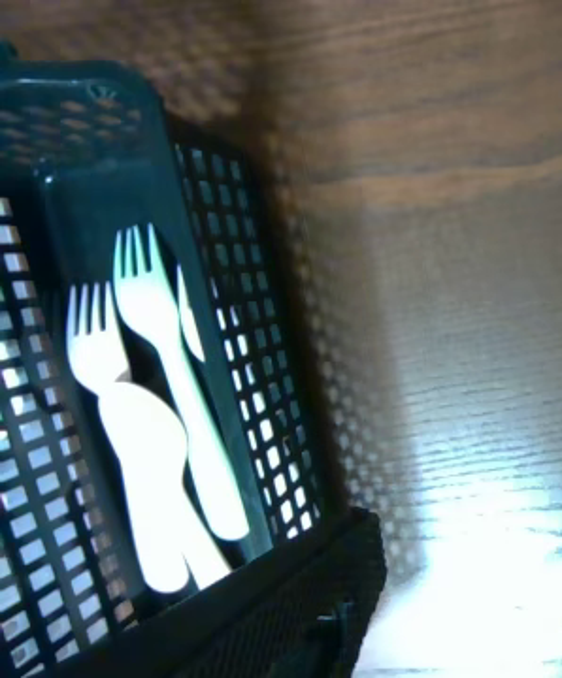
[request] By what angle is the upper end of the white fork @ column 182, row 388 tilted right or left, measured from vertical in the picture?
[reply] 21 deg left
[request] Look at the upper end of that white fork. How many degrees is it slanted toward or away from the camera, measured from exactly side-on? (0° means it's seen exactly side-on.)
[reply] 5 deg toward
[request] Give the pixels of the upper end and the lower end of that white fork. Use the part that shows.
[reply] column 122, row 229 and column 239, row 538
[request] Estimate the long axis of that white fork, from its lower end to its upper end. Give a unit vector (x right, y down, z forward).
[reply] x=-0.29, y=-0.95, z=-0.06
